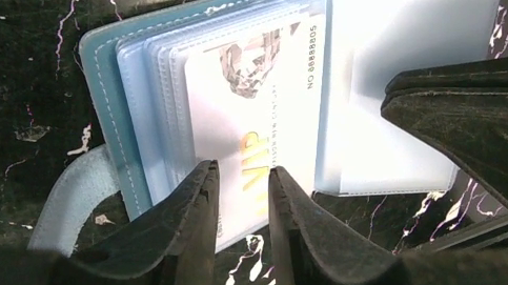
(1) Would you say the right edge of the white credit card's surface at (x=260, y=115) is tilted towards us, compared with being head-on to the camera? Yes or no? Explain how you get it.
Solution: Normal (right, down, forward): (0.55, 0.51, -0.66)
Result: no
